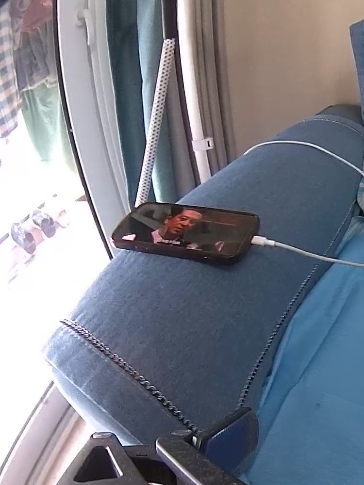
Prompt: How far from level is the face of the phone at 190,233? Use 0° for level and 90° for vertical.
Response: 8 degrees

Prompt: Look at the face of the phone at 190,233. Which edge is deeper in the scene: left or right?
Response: Left

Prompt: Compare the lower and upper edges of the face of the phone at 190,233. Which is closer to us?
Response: Lower

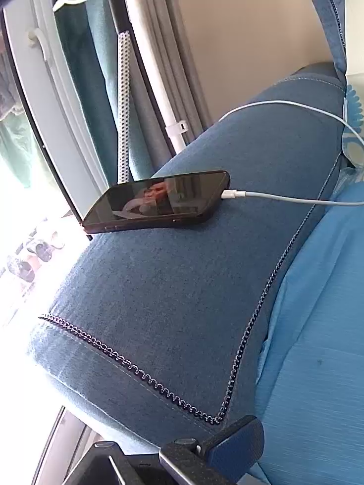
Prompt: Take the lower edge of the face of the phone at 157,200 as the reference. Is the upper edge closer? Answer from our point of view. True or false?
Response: False

